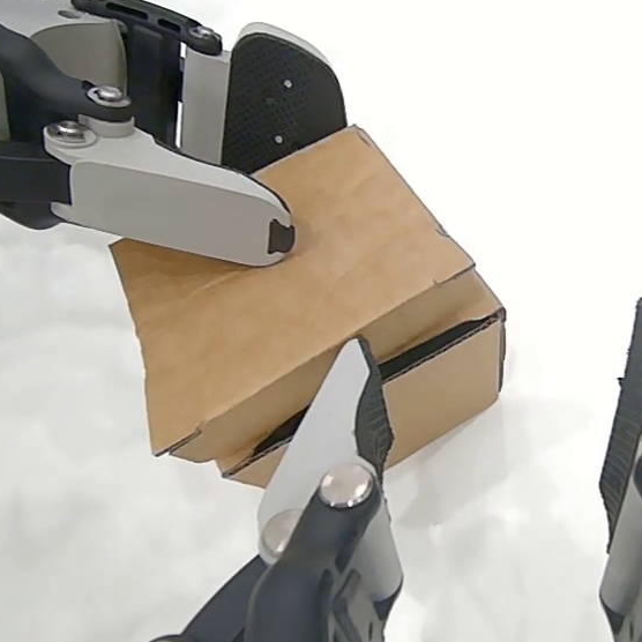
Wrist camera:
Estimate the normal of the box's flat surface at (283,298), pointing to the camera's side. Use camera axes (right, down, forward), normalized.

x=-0.35, y=-0.48, z=-0.80

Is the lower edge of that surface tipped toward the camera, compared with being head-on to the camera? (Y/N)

Y

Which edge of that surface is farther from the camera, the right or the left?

Left

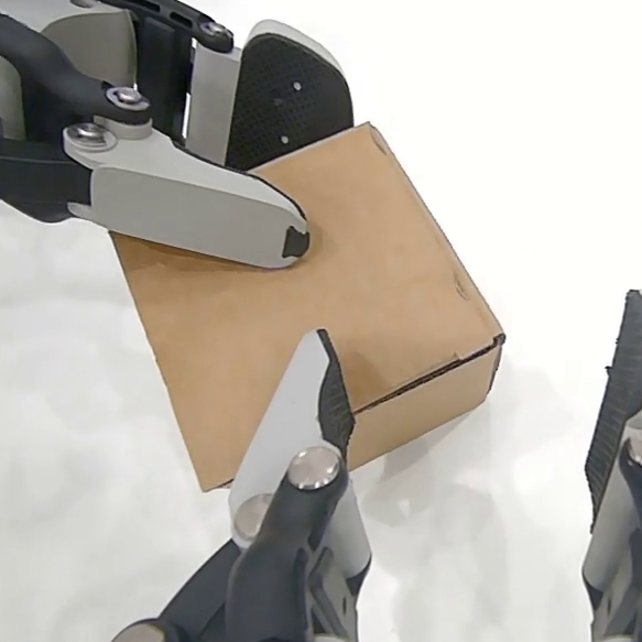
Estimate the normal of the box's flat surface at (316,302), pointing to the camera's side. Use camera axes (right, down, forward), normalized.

x=-0.24, y=-0.31, z=-0.92

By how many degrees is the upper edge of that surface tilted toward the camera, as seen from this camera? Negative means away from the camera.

-21

